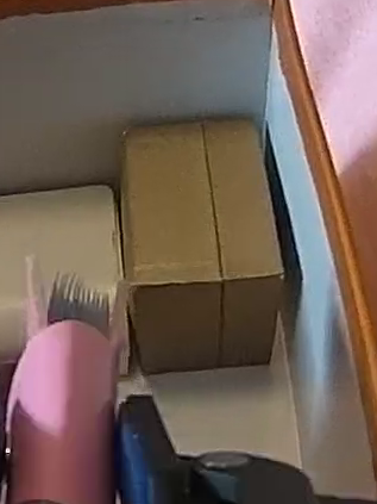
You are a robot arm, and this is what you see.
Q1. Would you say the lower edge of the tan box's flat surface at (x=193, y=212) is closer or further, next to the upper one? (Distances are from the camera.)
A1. Closer.

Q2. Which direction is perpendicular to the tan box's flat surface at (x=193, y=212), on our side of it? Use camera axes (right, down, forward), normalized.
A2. x=-0.04, y=-0.51, z=-0.86

